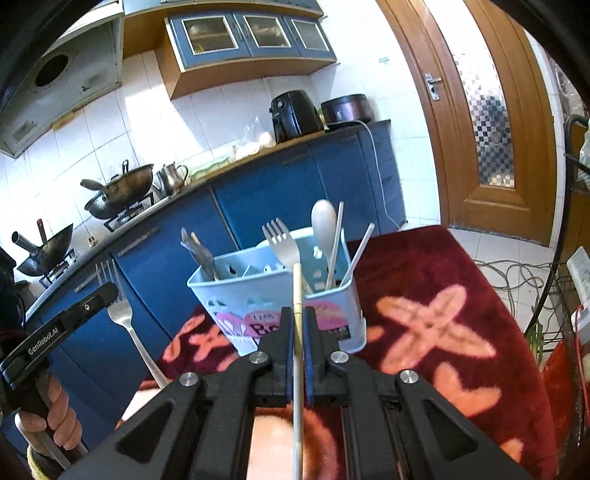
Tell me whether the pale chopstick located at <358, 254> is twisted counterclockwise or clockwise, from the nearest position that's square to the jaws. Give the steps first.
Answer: Ends: lower <342, 285>; upper <373, 223>
Axis, upper to lower (right, down, forward): [-0.17, 0.75, 0.64]
Fingers: [0.00, -0.19, 0.98]
Result: clockwise
